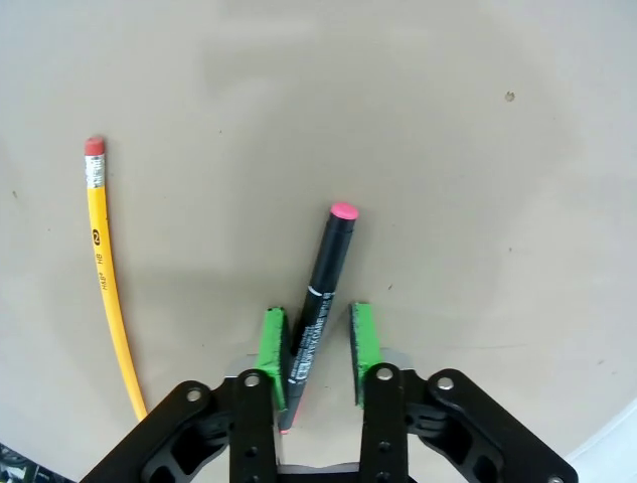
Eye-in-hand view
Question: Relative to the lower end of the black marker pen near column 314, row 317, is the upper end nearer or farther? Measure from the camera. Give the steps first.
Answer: Ends: upper column 344, row 203; lower column 284, row 431
Axis, lower to upper (right, down, forward): x=0.20, y=-0.85, z=-0.48
Result: nearer

